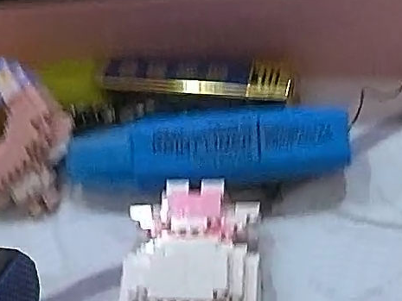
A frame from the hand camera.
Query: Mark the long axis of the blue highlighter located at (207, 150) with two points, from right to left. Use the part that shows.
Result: (350, 135) and (65, 162)
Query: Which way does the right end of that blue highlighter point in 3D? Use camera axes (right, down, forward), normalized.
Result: [0.96, -0.09, -0.26]
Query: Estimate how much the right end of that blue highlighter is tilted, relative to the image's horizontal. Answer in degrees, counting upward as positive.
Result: 5
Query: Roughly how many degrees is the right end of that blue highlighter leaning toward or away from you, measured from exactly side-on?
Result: toward me by 16 deg
